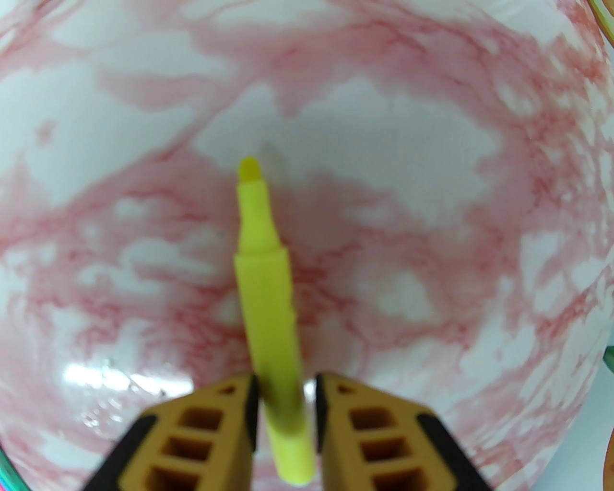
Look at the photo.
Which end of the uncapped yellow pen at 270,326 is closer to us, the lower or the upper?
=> Upper.
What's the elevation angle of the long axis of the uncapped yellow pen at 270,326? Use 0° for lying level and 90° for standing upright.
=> 3°.
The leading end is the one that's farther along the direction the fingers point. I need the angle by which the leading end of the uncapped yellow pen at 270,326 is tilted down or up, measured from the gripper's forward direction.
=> 67° up.
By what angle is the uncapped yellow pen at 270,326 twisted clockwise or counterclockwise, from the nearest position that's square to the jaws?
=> 7° counterclockwise.
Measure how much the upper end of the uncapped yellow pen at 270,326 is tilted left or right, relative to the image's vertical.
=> 9° left.
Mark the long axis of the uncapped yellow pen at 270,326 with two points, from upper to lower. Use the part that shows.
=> 248,157 and 299,485
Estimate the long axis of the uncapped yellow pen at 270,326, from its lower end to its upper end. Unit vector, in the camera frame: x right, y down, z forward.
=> x=-0.12, y=-0.99, z=-0.12
